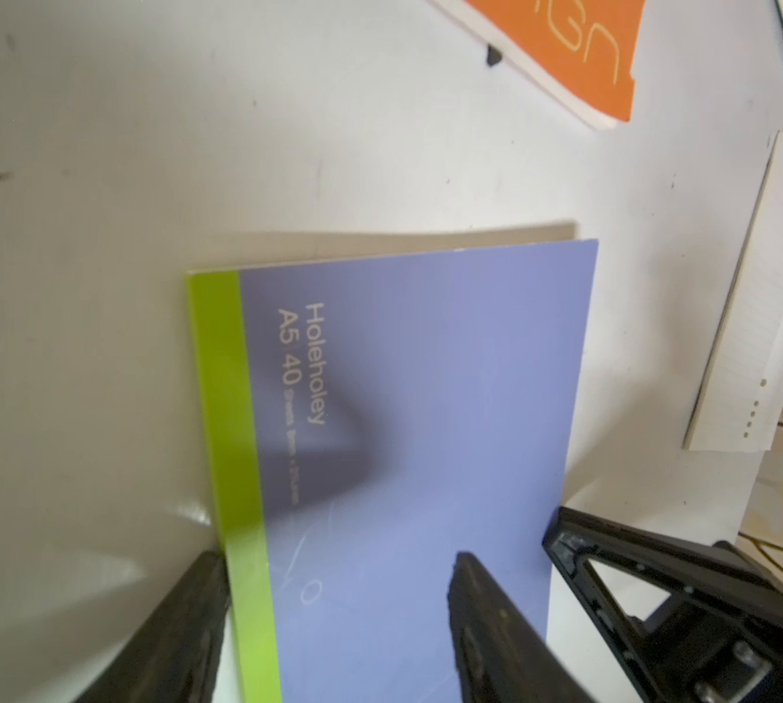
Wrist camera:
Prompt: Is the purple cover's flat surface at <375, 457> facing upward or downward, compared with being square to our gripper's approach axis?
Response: Upward

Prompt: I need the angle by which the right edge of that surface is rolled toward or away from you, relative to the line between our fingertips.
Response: 30 degrees away from me

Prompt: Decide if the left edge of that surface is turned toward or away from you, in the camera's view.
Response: Toward me

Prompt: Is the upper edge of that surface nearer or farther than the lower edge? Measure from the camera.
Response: Nearer

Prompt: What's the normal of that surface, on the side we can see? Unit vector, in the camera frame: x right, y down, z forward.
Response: x=0.61, y=0.22, z=-0.76

